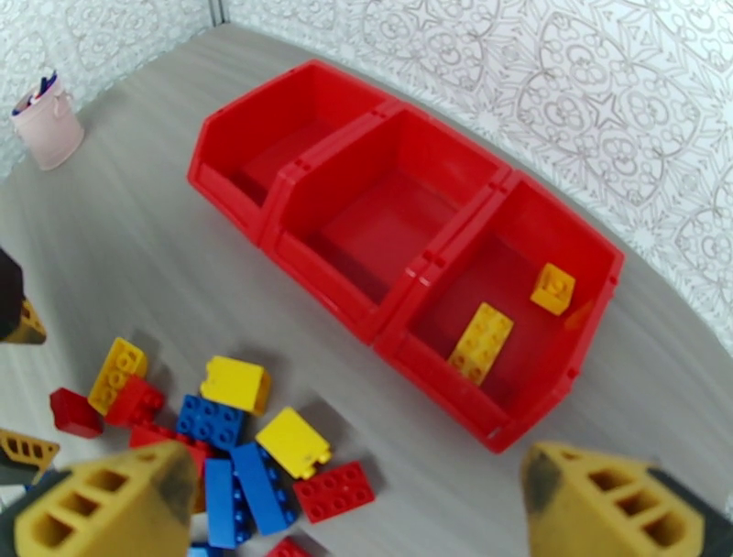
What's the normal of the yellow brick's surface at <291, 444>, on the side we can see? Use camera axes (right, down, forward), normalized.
x=0.03, y=-0.48, z=-0.88

